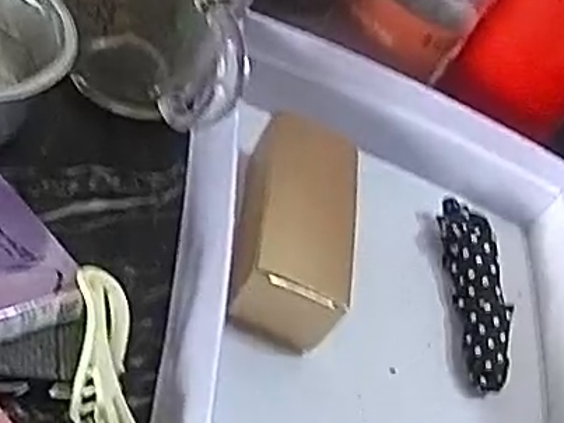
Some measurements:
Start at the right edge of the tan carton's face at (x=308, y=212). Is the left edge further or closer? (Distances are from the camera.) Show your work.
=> Normal (right, down, forward): x=0.44, y=-0.59, z=-0.68
Result: closer
